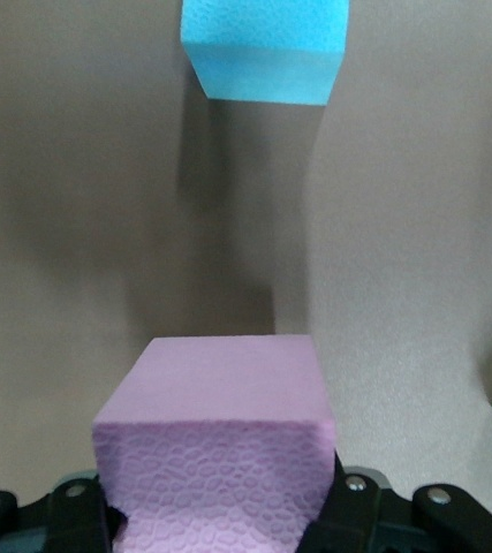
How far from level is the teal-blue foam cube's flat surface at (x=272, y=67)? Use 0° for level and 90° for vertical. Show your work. Normal (right, down, forward): (-0.06, 1.00, 0.00)
Up: (-0.08, 0.06, -1.00)
Result: 87°
